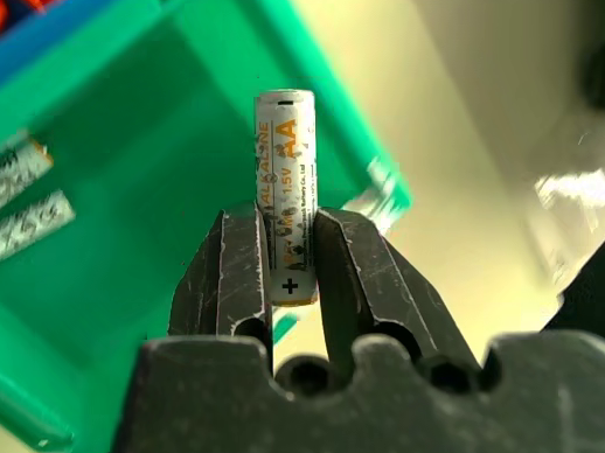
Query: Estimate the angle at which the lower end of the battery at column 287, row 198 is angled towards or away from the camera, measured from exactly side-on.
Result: away from the camera by 2°
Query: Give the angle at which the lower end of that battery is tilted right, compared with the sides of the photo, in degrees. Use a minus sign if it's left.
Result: 4
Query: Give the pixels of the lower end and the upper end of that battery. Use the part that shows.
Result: column 295, row 305 and column 280, row 90
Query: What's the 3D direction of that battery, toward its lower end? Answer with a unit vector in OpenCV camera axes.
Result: x=0.06, y=0.99, z=0.09
